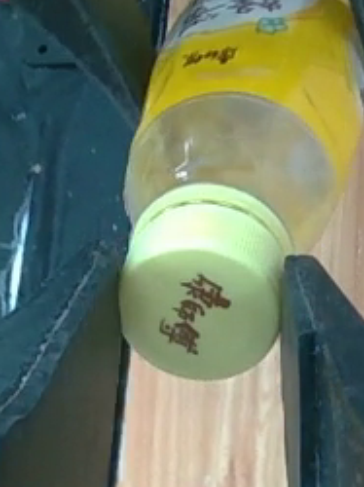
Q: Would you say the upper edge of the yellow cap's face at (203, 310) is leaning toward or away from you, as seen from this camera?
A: toward me
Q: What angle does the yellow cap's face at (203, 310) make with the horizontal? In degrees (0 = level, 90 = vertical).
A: 48 degrees
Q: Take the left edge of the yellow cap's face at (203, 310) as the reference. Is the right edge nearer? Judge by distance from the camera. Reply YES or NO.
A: YES
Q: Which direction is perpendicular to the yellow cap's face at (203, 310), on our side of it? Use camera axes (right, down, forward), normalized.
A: x=-0.16, y=0.53, z=-0.83
